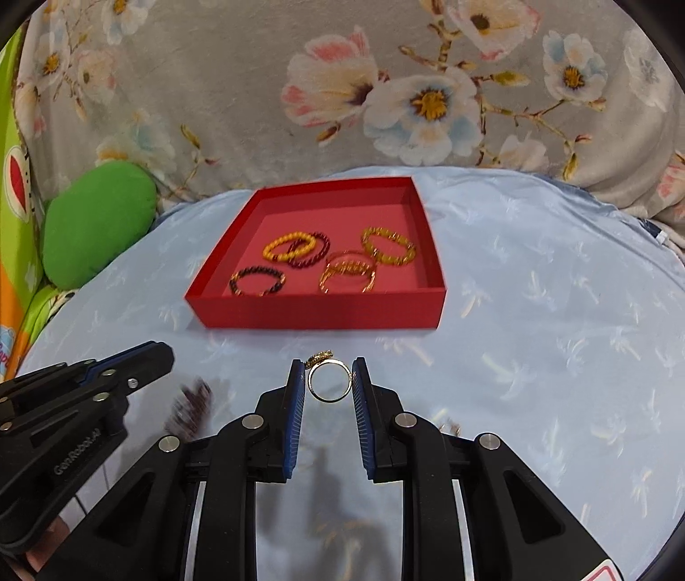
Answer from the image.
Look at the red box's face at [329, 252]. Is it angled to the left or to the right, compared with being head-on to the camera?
Left.

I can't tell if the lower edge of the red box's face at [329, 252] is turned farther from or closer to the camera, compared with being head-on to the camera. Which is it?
Closer.

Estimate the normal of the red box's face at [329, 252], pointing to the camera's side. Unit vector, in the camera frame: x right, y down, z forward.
(-0.12, -0.71, -0.70)

